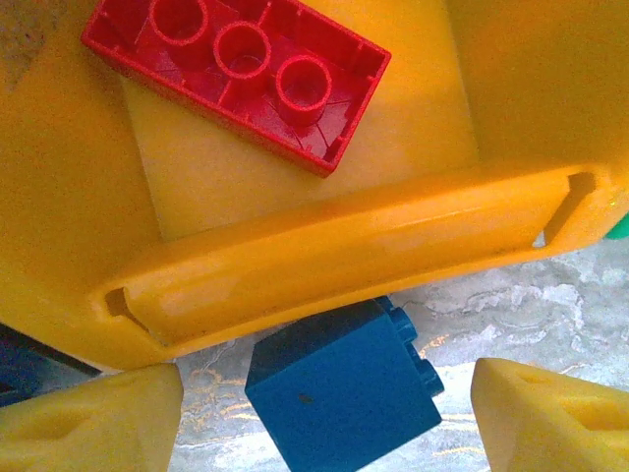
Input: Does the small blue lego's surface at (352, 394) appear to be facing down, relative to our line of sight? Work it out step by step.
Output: Normal (right, down, forward): (0.06, 0.09, -0.99)
Result: Yes
